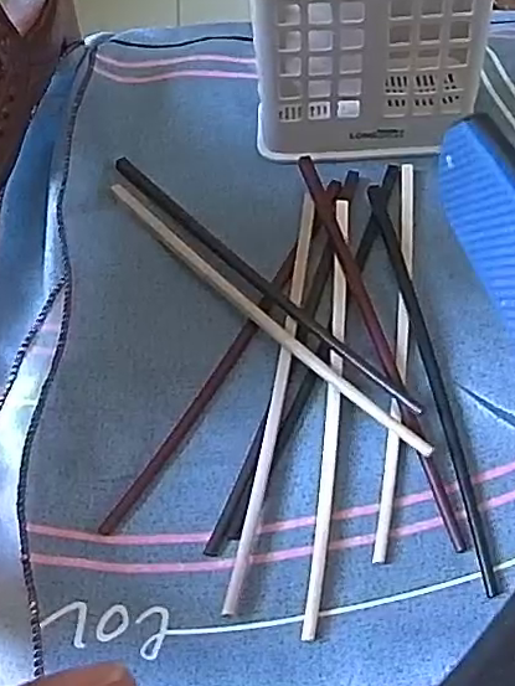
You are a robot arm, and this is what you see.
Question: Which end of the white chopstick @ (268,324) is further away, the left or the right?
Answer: left

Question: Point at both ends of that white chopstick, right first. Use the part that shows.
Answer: (432,454) and (109,183)

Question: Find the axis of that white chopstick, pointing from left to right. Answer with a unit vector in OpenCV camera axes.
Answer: [0.65, 0.61, -0.46]

